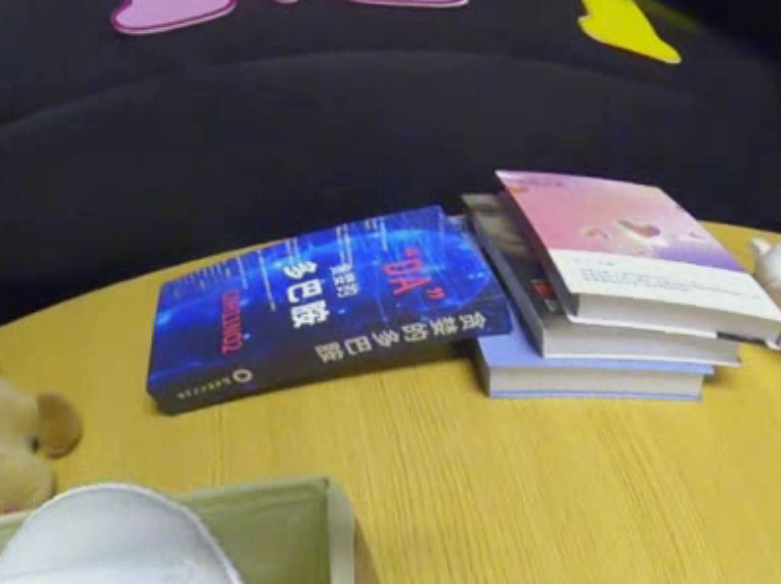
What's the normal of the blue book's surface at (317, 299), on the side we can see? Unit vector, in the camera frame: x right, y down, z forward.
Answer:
(-0.27, -0.77, -0.58)
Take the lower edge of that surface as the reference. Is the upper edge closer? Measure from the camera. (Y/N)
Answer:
N
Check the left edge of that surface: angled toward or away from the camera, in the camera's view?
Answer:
away from the camera
